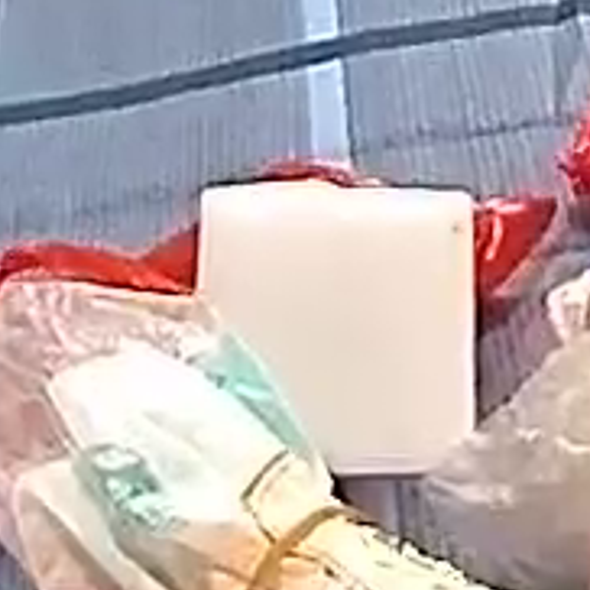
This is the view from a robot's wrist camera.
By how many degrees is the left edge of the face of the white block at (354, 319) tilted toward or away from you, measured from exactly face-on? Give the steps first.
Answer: Normal (right, down, forward): [0.02, -0.16, -0.99]
Result: toward by 3 degrees
